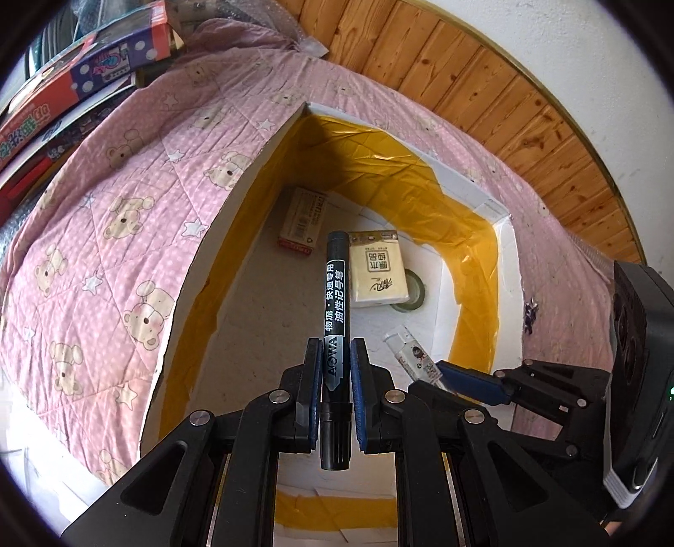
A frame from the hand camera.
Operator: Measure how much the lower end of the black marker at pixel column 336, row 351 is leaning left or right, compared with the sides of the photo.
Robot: 1° left
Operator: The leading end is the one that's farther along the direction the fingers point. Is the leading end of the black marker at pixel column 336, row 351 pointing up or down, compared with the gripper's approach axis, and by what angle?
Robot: 44° up
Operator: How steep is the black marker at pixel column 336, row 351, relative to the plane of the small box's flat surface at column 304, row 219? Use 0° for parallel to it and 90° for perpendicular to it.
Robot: 11°
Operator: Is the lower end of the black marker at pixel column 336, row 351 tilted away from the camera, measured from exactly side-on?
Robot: Nope
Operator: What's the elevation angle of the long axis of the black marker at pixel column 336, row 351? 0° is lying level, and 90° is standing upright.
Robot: 11°
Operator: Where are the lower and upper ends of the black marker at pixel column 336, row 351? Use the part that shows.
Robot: column 334, row 470 and column 338, row 231
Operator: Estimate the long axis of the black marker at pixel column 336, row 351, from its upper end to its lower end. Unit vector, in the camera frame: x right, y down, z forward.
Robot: (-0.01, 0.85, -0.53)
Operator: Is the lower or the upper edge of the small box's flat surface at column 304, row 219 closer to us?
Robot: The lower edge
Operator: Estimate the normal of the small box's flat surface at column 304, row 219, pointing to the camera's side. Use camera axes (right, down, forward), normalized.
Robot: (0.30, -0.33, -0.89)
